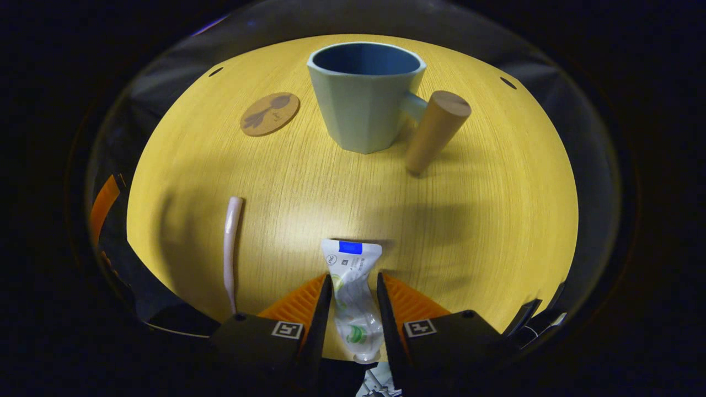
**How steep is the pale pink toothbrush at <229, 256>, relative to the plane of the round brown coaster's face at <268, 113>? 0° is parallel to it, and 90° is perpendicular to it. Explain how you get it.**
Ends: lower <234, 315>; upper <236, 197>
Axis, upper to lower (right, down, forward): [-0.16, 0.98, -0.14]
Other normal: [-0.05, -0.19, -0.98]
Result: 2°.

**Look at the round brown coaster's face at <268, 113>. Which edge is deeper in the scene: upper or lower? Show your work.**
Normal (right, down, forward): [-0.05, -0.19, -0.98]
Result: The upper edge.

